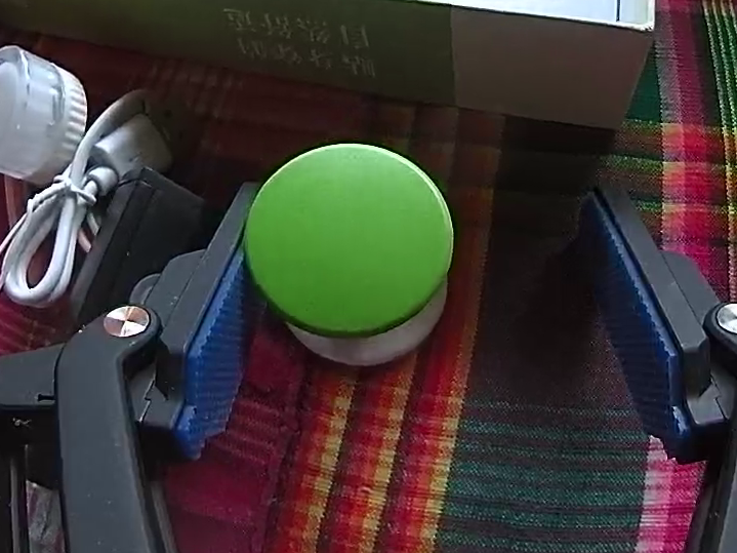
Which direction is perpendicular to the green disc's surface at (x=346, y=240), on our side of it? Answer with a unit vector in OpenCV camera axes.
(-0.10, -0.28, -0.96)
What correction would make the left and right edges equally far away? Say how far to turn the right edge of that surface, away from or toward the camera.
turn it 8° away from the camera
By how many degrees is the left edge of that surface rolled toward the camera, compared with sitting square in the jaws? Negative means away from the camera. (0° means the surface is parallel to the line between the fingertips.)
-1
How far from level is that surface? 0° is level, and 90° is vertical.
3°
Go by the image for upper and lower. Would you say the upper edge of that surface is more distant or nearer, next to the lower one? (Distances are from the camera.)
more distant
